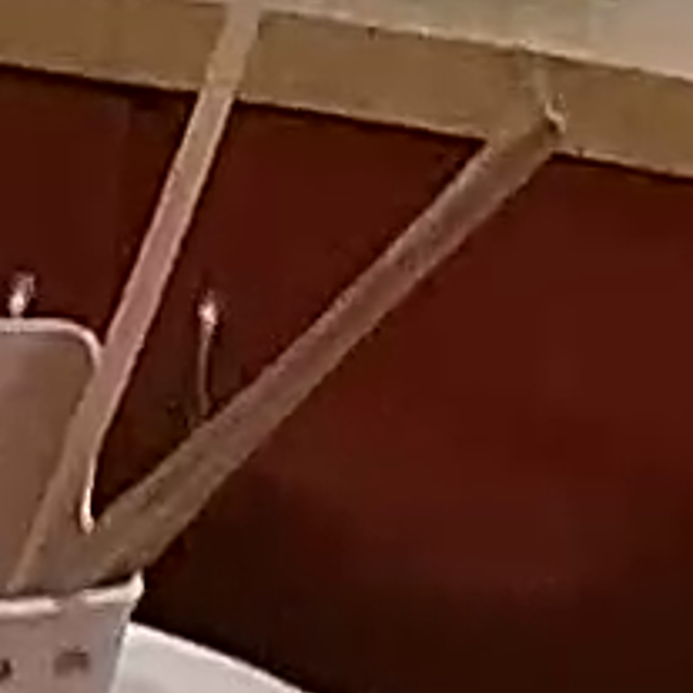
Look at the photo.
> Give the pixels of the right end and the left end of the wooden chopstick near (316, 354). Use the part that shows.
(553, 111) and (71, 591)
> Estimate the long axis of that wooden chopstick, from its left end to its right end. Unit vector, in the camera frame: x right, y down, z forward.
(0.71, -0.68, -0.18)
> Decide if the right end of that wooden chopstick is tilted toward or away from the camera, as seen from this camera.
toward
